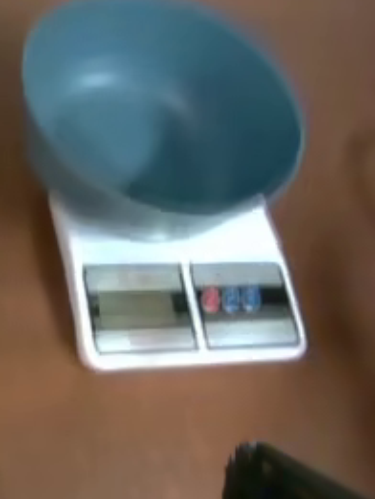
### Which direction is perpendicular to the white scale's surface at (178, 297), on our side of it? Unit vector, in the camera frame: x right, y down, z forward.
(0.50, -0.36, -0.79)

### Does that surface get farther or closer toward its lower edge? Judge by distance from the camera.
closer

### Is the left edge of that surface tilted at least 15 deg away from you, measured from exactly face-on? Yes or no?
no

